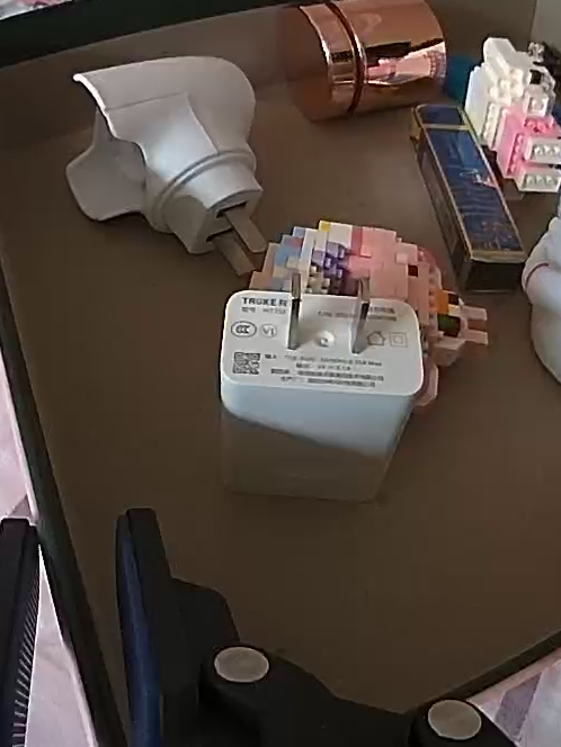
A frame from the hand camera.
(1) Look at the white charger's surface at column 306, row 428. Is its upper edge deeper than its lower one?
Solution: no
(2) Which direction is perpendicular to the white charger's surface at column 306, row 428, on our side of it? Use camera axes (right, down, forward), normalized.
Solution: (-0.02, 0.80, -0.59)
